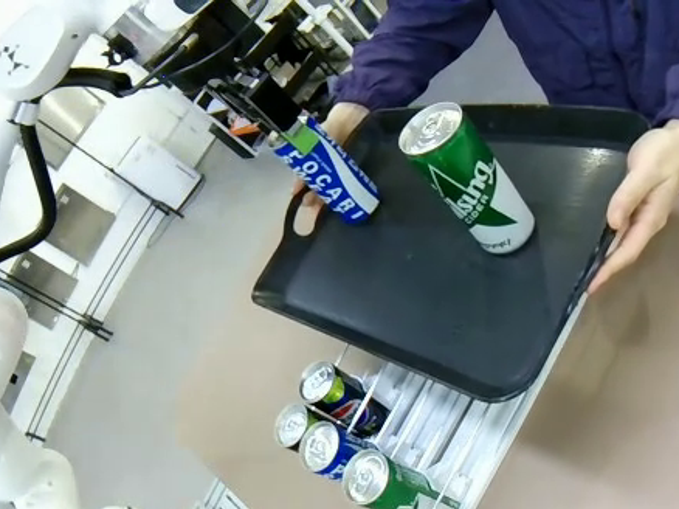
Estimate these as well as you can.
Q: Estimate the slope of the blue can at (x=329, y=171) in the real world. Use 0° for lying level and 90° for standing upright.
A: 84°.
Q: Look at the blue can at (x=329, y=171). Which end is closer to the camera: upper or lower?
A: The upper end.
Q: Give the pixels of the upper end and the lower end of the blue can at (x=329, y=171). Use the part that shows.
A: (x=286, y=128) and (x=371, y=215)
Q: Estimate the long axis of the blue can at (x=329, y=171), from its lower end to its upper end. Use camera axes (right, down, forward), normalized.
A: x=-0.57, y=-0.51, z=-0.64
